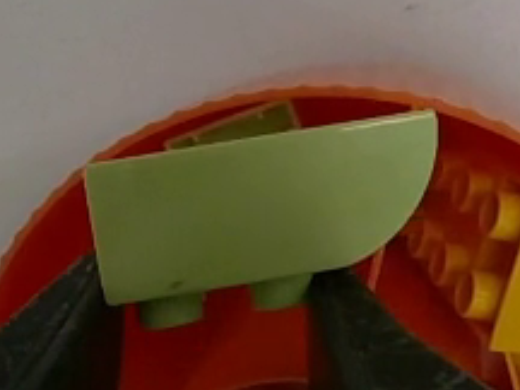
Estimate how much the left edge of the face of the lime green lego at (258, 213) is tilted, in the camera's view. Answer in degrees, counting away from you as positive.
-3
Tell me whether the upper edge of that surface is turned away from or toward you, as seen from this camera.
toward me
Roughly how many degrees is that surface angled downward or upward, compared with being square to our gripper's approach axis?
35 degrees upward
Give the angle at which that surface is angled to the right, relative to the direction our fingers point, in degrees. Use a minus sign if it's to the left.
3
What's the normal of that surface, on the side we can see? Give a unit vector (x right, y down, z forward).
x=0.05, y=0.30, z=-0.95
